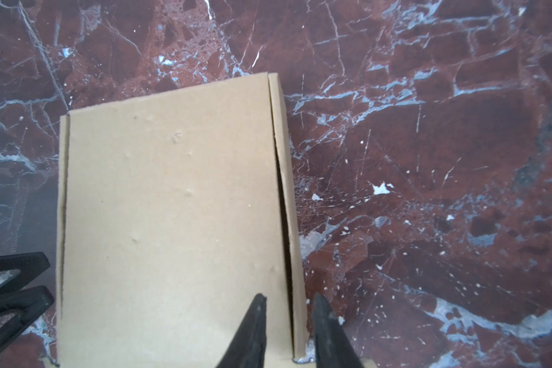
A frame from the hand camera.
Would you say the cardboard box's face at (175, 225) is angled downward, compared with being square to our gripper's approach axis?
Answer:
No.
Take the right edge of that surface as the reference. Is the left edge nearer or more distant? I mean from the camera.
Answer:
More distant.
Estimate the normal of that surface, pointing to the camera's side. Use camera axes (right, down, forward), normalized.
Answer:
[-0.18, -0.11, -0.98]
